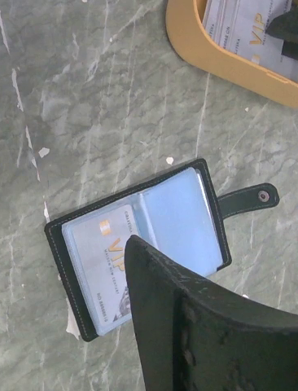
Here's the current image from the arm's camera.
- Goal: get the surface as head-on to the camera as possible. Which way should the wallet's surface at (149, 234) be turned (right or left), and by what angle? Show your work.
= Normal (right, down, forward): x=0.56, y=0.05, z=-0.83
Result: Turn it 34° left
